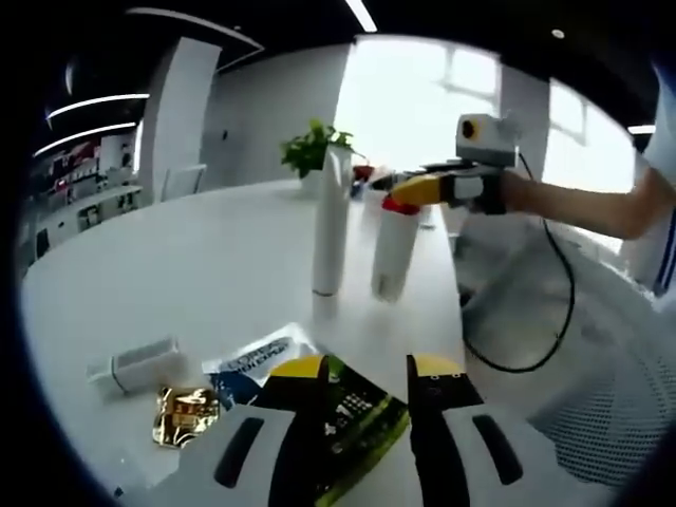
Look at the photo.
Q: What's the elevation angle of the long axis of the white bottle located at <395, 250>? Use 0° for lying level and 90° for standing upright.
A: 88 degrees
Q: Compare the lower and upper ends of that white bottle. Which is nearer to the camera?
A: upper
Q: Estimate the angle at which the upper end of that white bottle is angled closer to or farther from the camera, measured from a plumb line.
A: closer by 2 degrees
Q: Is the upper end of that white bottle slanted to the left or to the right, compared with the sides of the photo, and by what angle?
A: right by 12 degrees
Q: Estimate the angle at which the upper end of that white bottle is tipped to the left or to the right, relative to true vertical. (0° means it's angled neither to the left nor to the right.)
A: 0 degrees
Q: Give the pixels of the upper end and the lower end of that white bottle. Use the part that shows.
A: <404, 199> and <383, 300>
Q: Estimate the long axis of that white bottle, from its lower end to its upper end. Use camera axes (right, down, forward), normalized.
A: [0.09, -0.90, -0.42]
